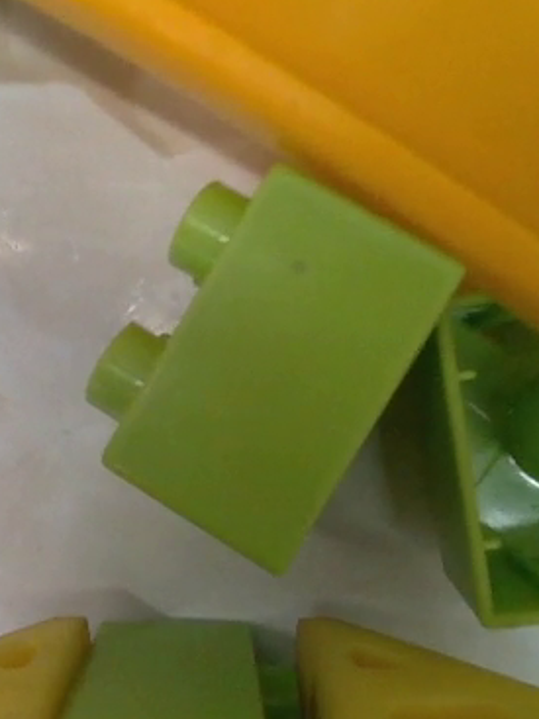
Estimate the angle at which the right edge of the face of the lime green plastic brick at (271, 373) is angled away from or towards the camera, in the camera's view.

towards by 2 degrees

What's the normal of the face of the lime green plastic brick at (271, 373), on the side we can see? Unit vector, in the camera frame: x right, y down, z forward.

[-0.04, -0.02, -1.00]

